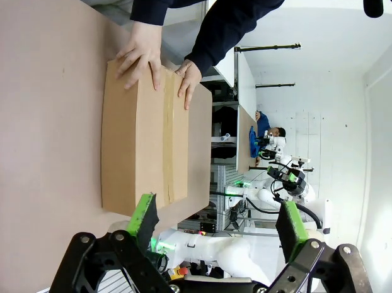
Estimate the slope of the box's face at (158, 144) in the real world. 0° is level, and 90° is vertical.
1°.
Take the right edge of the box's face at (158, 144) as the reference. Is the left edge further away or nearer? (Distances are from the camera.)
Nearer.
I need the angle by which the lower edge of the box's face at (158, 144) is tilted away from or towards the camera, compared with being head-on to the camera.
Away from the camera by 1°.
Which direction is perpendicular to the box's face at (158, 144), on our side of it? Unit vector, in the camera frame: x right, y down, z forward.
x=0.91, y=0.01, z=-0.41
